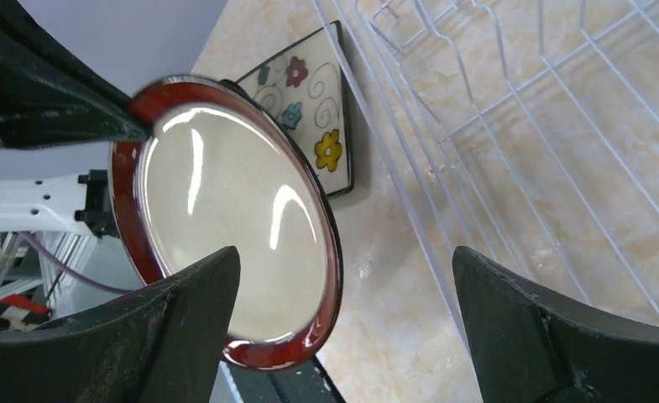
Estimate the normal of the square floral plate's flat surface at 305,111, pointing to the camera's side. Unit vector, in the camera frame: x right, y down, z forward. [-0.65, -0.15, -0.74]
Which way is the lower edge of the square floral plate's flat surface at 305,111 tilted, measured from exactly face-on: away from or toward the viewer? toward the viewer
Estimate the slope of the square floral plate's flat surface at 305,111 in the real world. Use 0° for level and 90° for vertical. 2 deg
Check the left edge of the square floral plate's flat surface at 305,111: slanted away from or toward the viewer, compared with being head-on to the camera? away from the viewer
